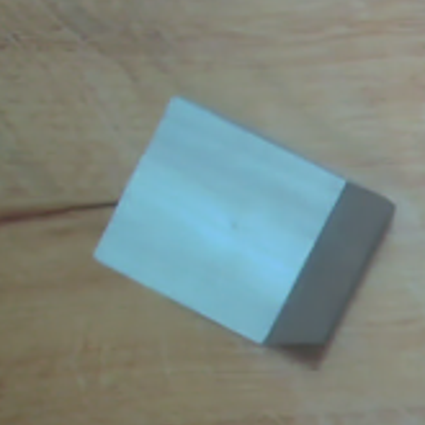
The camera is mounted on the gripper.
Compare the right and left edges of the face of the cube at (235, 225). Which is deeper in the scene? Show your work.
Normal (right, down, forward): x=-0.39, y=-0.06, z=-0.92
Result: left
